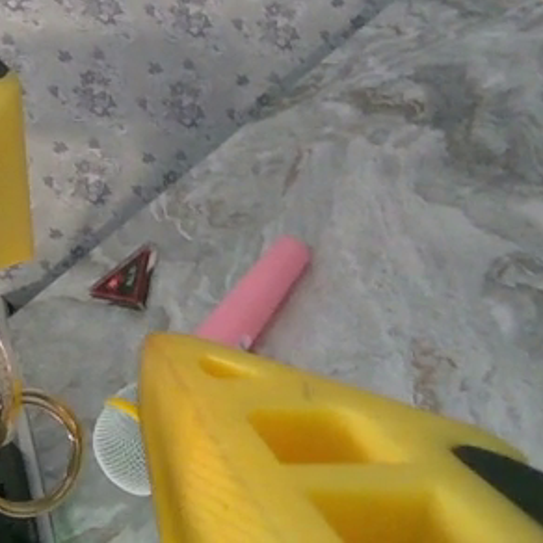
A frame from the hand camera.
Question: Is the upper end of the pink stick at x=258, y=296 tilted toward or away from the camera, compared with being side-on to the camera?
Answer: away

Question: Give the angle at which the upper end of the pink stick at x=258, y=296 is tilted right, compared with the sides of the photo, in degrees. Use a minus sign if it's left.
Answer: 39

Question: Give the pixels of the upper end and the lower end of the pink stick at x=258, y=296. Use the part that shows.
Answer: x=302, y=243 and x=214, y=350

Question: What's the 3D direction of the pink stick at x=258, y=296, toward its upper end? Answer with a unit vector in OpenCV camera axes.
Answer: [0.52, -0.65, 0.56]

